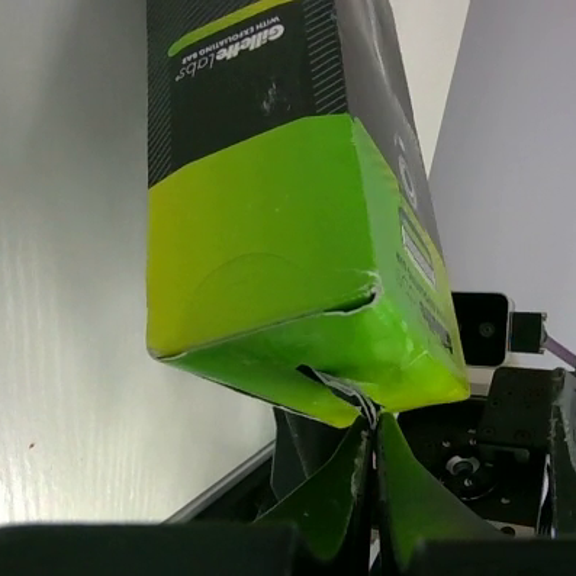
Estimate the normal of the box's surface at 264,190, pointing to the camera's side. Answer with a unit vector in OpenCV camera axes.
x=-0.36, y=-0.41, z=-0.84

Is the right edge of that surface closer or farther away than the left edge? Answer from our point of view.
Closer.

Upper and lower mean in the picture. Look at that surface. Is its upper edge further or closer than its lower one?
Further.

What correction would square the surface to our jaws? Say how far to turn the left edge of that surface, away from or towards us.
Turn it 13 degrees towards us.

